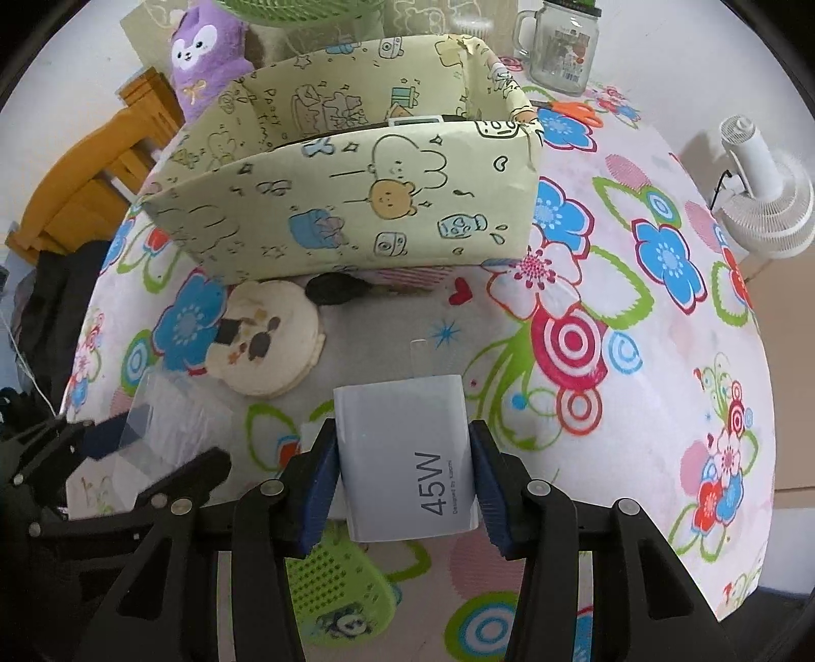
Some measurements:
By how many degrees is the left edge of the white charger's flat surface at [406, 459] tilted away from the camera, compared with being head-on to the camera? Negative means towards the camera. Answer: 4
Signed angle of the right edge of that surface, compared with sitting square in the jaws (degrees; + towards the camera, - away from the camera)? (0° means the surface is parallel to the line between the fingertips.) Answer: 4
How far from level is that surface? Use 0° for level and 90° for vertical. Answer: 3 degrees.
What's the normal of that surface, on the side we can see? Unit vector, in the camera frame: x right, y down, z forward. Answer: x=-0.06, y=-0.31, z=-0.95
